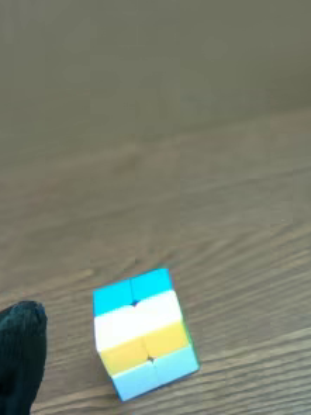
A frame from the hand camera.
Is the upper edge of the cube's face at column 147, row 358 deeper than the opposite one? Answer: no
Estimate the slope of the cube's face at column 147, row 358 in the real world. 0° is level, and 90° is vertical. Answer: 89°
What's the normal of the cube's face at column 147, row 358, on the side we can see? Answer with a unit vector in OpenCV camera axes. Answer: x=0.14, y=0.52, z=-0.85
